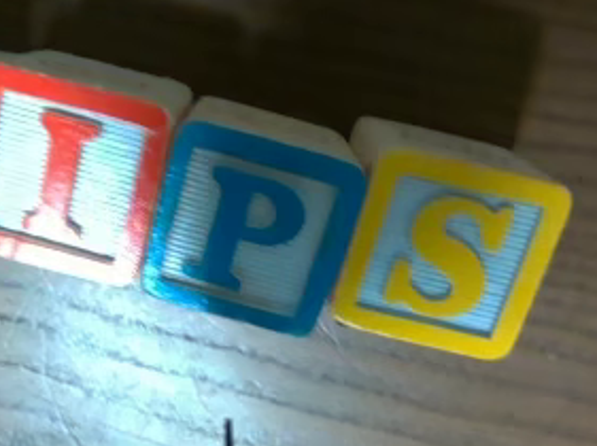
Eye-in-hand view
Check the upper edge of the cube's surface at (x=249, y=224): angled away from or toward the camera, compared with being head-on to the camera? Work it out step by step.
Normal (right, down, forward): [0.04, 0.29, -0.96]
Result: toward

